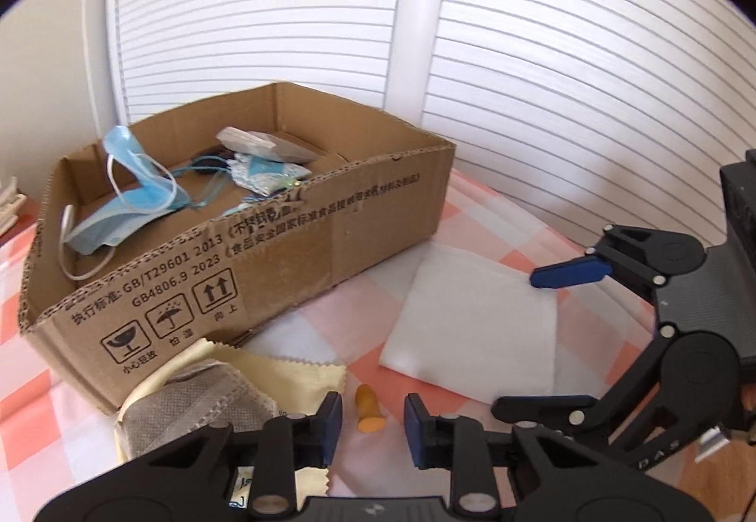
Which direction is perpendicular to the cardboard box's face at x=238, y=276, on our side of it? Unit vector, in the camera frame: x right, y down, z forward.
x=0.66, y=0.54, z=-0.53
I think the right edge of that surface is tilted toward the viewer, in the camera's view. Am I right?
No.
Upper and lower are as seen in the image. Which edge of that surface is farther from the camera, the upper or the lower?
Lower.
